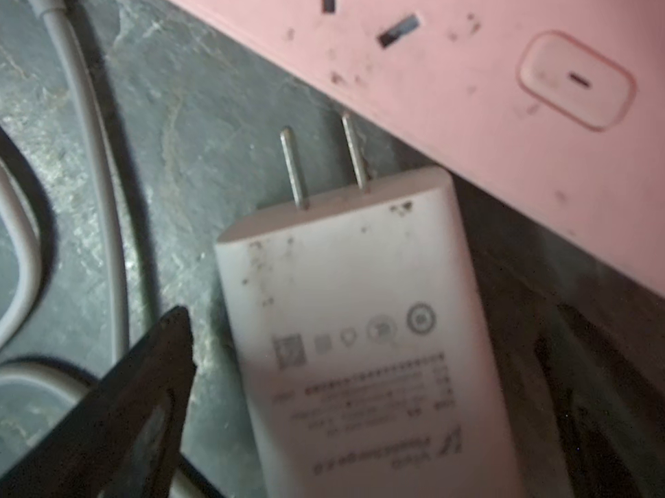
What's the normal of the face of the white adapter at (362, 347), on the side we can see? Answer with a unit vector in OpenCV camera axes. (-0.06, 0.30, -0.95)
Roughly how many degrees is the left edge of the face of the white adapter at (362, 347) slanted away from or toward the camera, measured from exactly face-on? 0 deg.
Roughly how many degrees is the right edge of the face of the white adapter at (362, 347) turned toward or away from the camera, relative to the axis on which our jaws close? 0 deg.
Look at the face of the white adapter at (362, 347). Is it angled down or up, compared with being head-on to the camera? Down.
